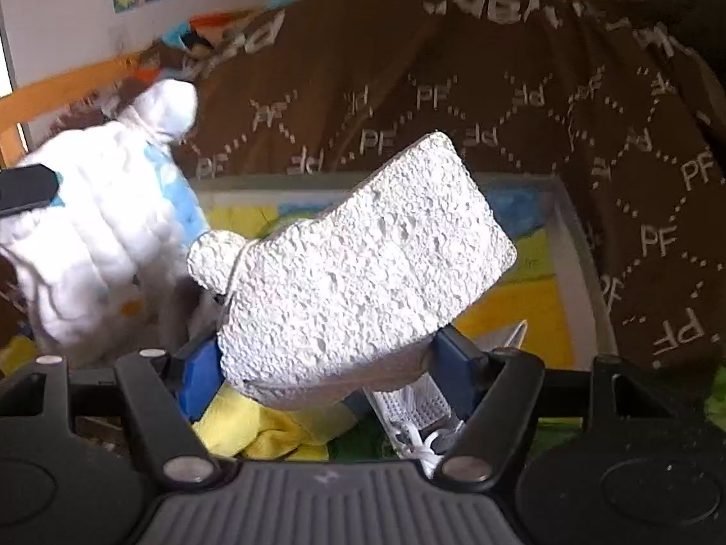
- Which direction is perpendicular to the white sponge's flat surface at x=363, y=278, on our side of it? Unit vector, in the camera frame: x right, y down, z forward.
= x=0.14, y=-0.06, z=-0.99
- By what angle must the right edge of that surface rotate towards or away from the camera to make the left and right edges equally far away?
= Turn it 8 deg towards the camera
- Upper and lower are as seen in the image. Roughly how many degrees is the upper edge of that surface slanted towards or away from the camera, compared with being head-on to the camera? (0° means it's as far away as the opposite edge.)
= 3 deg away
